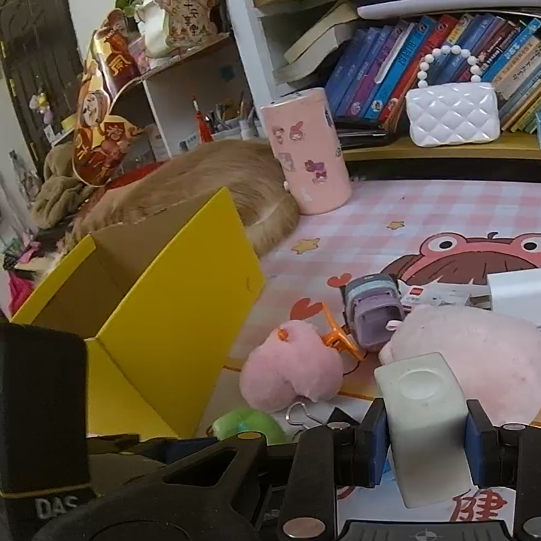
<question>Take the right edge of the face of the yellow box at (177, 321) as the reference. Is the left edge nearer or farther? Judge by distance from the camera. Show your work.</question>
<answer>Normal (right, down, forward): (0.87, -0.13, -0.47)
Result: Nearer.</answer>
